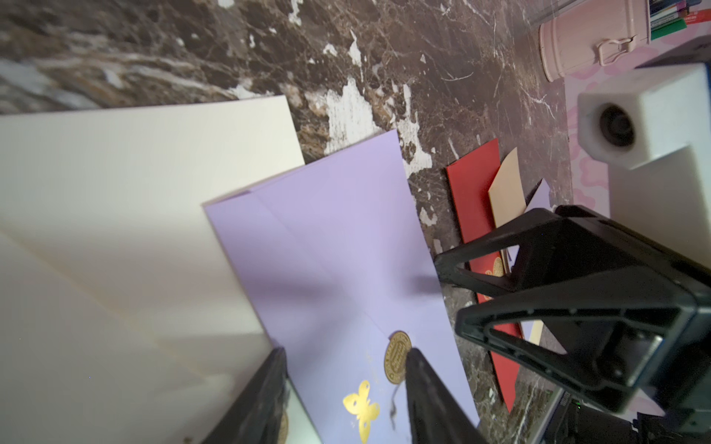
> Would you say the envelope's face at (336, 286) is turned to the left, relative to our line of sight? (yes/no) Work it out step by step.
Normal (right, down, forward): (0.66, -0.06, -0.75)
Result: no
